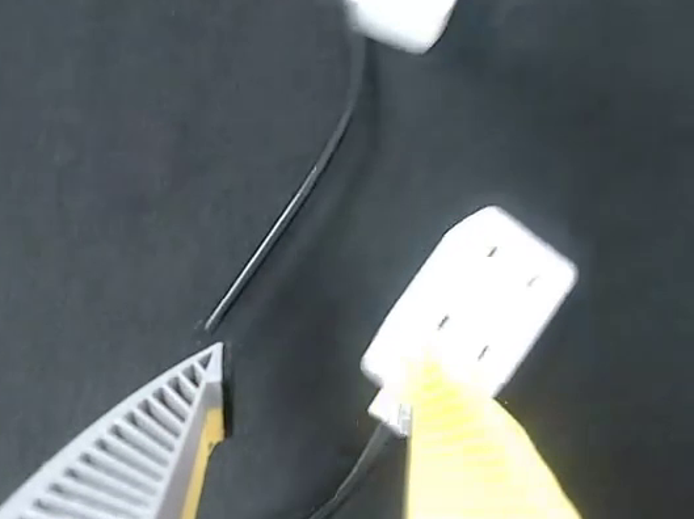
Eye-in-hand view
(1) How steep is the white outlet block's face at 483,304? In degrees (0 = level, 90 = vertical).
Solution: 1 degree
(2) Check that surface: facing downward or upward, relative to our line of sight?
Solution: upward
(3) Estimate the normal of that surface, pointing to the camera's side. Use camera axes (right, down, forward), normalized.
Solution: [0.07, -0.22, -0.97]
